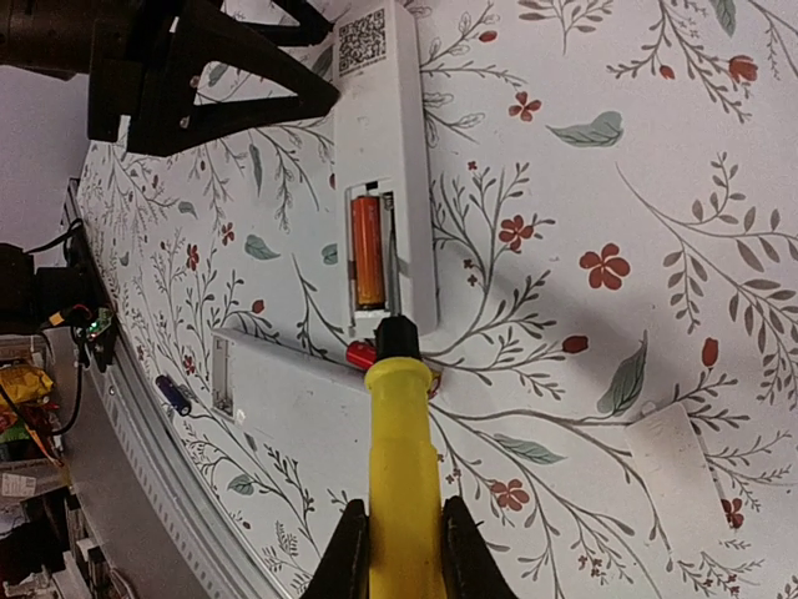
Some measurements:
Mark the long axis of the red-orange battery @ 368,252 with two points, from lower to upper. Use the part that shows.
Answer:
372,309 and 363,196
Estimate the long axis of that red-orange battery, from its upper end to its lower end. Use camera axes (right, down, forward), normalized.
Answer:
[0.09, 1.00, -0.03]
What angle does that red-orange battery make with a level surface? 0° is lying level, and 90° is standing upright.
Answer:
0 degrees.
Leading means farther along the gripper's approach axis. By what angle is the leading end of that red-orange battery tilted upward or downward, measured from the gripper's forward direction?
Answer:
Up by 63 degrees.
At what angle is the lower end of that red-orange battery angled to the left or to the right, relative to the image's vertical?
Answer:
Right by 5 degrees.
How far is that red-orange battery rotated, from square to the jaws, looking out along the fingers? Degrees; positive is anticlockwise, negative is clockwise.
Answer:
4
